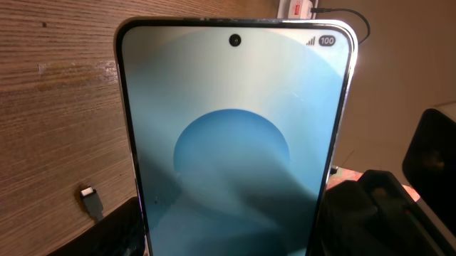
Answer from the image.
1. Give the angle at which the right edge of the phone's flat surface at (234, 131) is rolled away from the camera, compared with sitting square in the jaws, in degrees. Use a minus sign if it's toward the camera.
1
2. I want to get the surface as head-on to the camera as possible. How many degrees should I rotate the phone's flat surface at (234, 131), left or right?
turn it 2 deg left
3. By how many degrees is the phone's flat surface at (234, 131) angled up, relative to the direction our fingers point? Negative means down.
7
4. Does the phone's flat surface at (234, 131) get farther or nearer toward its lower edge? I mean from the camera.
farther
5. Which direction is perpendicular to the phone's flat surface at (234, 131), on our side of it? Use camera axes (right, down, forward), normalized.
x=0.01, y=0.33, z=-0.94
